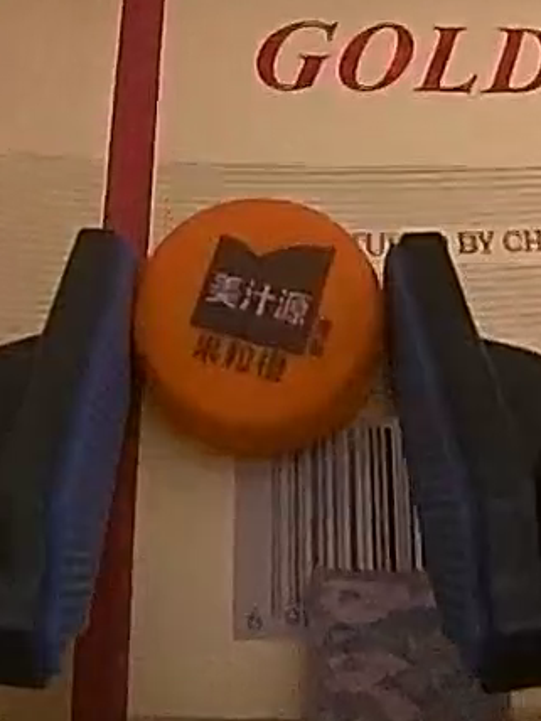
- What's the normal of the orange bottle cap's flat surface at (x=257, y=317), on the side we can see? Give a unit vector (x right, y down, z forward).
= [-0.02, -0.23, -0.97]
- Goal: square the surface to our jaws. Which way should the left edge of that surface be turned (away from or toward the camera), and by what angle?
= Turn it 2 degrees toward the camera
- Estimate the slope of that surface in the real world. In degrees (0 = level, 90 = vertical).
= 4 degrees
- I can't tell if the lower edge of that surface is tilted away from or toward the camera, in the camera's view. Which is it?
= Toward the camera
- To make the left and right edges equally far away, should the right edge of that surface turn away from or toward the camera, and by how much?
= Turn it 2 degrees away from the camera
